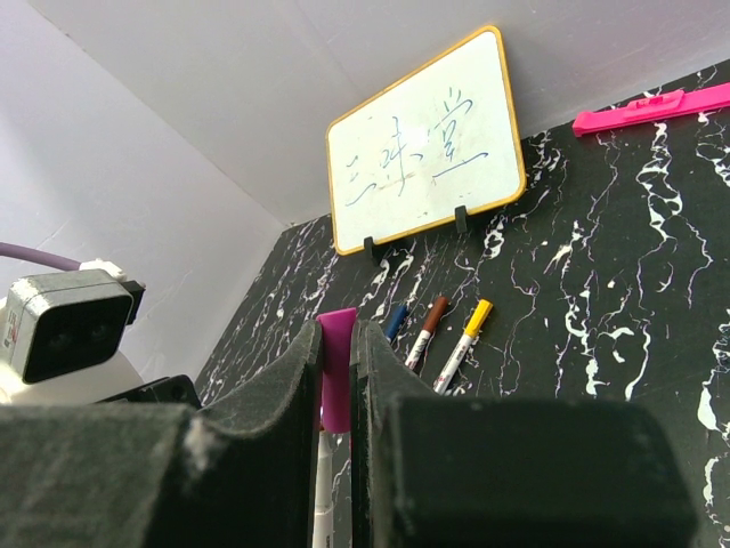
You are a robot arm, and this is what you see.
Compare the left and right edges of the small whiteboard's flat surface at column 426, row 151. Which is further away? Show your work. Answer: Normal (right, down, forward): (-0.70, -0.08, -0.71)
Result: left
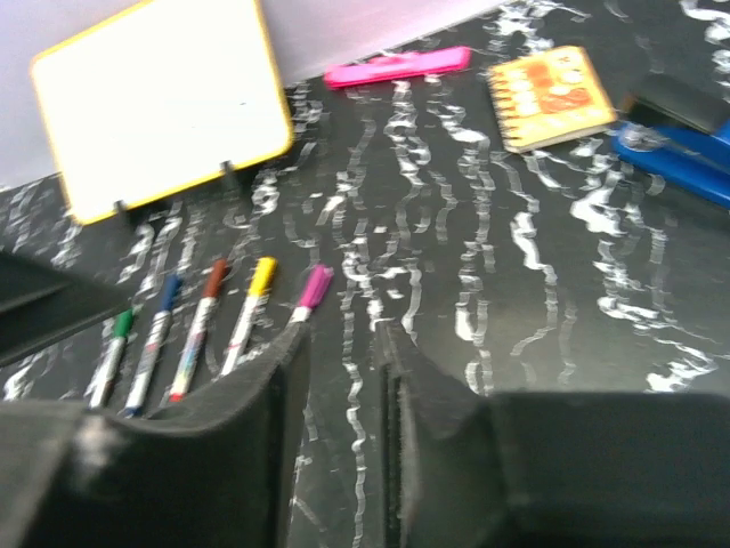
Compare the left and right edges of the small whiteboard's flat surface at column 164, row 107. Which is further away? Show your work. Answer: Normal (right, down, forward): (-0.25, 0.06, -0.97)
Result: left
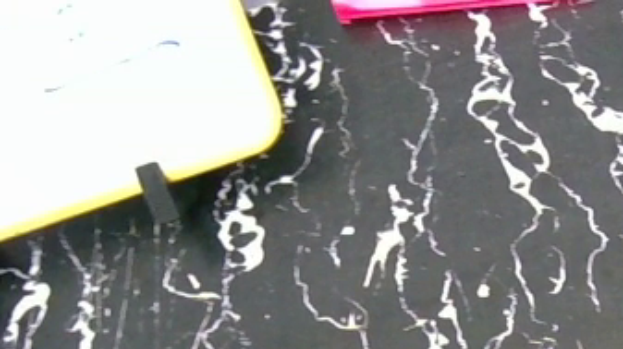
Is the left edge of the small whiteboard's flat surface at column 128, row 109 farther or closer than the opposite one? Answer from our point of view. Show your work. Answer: Normal (right, down, forward): (-0.30, -0.17, -0.94)
Result: farther
